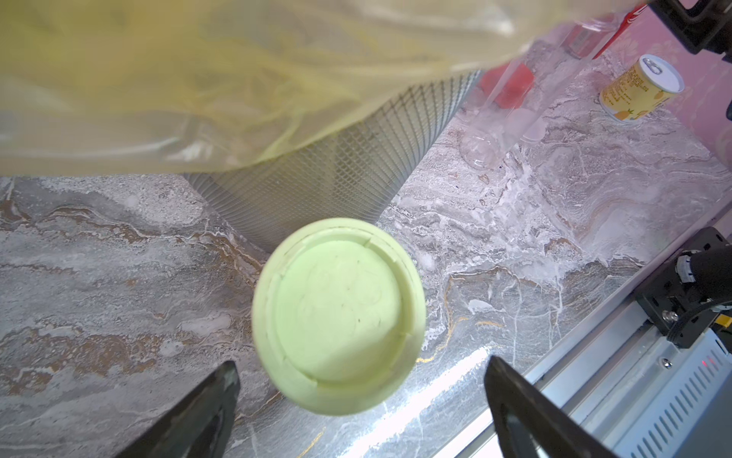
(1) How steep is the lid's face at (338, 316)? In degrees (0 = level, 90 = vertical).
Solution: 3°
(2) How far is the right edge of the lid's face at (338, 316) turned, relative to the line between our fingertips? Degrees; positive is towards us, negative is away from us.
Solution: -11
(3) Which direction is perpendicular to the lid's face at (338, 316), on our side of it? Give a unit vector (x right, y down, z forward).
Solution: (0.19, -0.32, -0.93)
